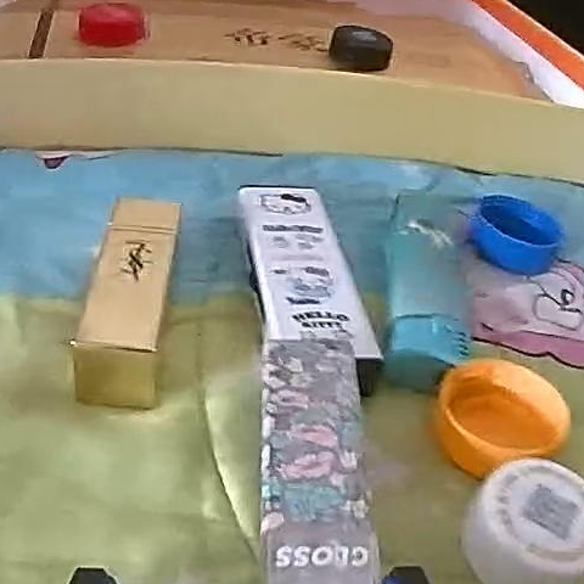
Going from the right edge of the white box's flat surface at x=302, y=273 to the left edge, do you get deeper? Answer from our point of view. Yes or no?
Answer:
No
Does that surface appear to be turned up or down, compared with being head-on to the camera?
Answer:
Up
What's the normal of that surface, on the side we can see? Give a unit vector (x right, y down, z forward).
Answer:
x=0.12, y=-0.78, z=-0.61
